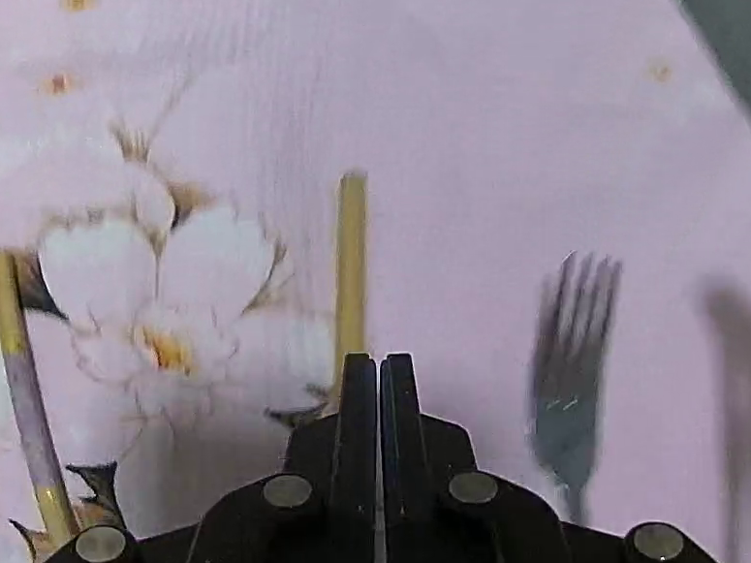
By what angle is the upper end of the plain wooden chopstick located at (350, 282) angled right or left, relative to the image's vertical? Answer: 1° right.
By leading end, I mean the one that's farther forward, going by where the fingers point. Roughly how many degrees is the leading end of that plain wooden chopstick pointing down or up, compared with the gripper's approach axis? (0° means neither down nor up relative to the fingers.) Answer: 43° up.
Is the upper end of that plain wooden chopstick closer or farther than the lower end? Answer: Farther.
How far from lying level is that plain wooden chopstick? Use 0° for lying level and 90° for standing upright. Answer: 0°.
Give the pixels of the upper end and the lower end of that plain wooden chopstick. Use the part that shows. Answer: (353, 172) and (348, 391)
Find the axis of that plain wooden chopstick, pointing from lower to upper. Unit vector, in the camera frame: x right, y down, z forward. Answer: x=0.00, y=-0.90, z=0.44
